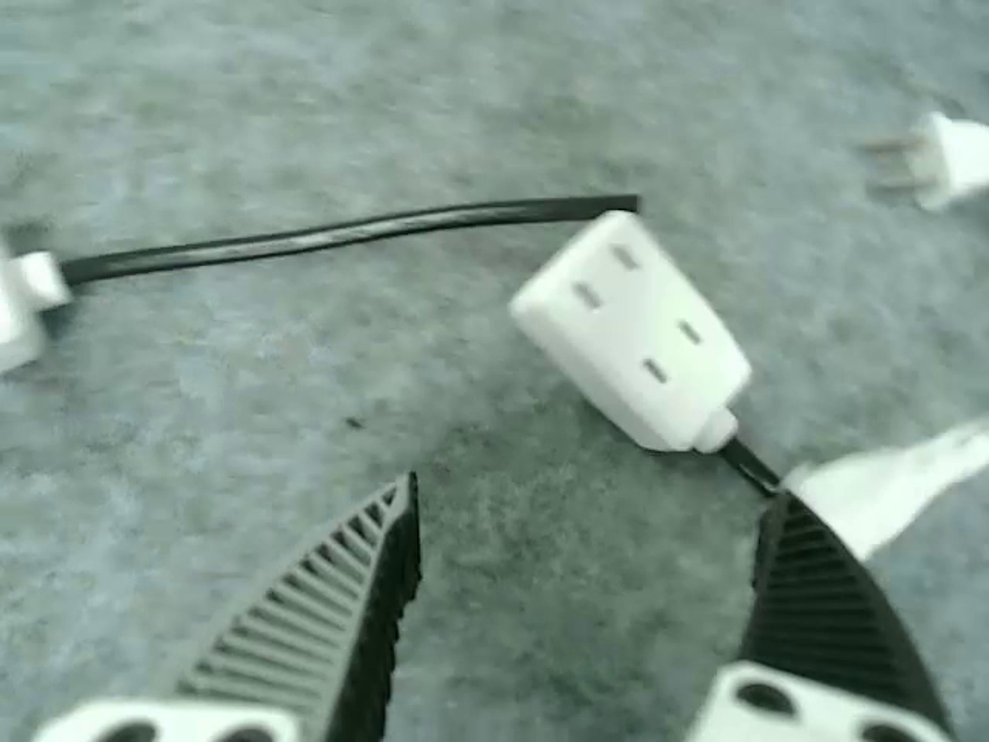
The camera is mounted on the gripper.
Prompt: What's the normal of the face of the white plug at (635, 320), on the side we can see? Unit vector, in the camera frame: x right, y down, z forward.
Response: x=0.31, y=-0.02, z=-0.95

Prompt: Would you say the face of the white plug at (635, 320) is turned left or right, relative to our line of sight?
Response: Right

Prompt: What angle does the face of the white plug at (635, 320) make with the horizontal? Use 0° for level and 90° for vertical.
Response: 14°

